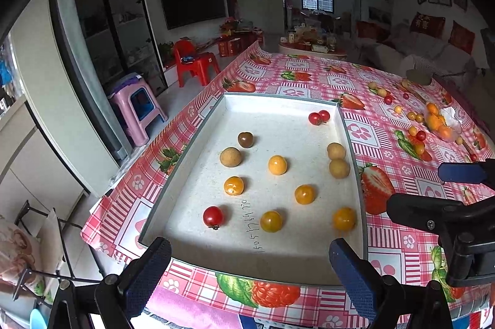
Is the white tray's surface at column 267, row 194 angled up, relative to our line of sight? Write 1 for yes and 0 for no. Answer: 1
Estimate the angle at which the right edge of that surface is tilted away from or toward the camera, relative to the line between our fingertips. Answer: 5° toward the camera
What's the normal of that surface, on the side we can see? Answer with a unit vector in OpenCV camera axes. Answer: [-0.08, -0.69, -0.72]
